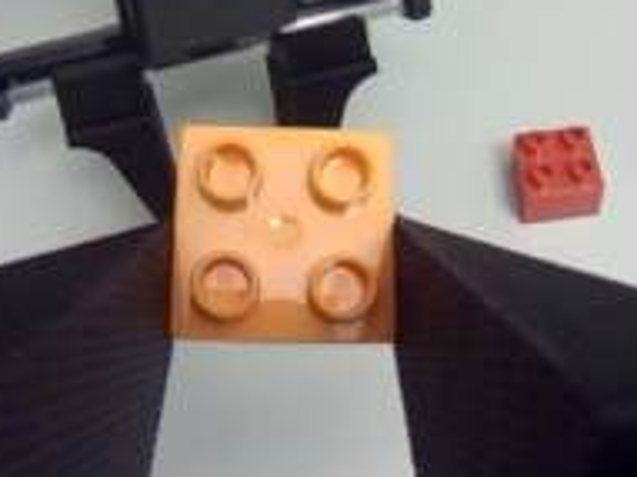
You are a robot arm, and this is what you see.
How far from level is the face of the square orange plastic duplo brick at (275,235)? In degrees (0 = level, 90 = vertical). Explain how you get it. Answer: Normal (right, down, forward): [0.05, -0.09, -0.99]
Up: [-0.15, -0.54, -0.83]
Result: 30 degrees
